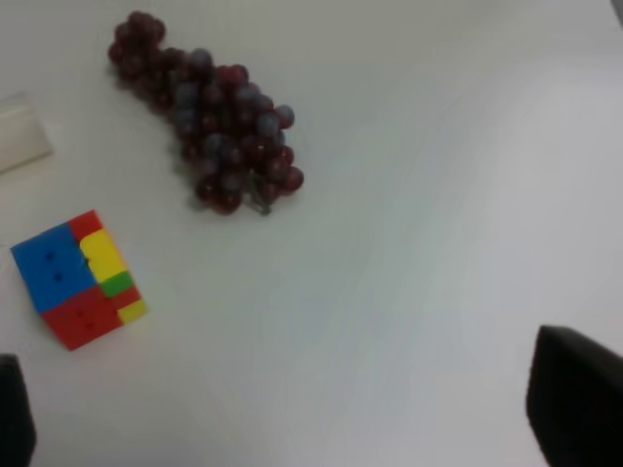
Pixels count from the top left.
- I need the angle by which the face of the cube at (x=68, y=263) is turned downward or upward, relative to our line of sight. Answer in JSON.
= {"direction": "up", "degrees": 27}
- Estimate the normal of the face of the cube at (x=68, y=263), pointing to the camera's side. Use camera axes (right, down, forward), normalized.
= x=0.05, y=-0.47, z=-0.88
